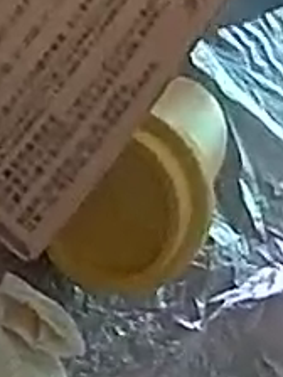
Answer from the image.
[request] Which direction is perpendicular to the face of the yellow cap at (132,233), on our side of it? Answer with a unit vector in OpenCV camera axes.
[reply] [-0.04, 0.48, -0.88]
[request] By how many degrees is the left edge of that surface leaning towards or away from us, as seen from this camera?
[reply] 3° away from us.
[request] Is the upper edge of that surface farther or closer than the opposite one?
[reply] Closer.
